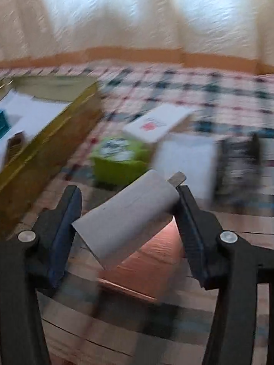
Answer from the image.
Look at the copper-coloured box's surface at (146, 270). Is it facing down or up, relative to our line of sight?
up

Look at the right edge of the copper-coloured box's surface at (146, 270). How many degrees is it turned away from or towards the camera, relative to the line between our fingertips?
5° towards the camera

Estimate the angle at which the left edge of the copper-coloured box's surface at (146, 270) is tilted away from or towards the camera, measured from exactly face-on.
0°

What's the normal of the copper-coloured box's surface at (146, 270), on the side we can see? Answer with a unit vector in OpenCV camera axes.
x=-0.04, y=-0.65, z=-0.76

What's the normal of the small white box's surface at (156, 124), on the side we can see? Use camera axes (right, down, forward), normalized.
x=-0.06, y=-0.68, z=-0.74

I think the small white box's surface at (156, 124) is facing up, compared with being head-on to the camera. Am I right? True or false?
true

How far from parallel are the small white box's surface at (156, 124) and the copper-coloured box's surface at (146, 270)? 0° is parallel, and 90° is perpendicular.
2°

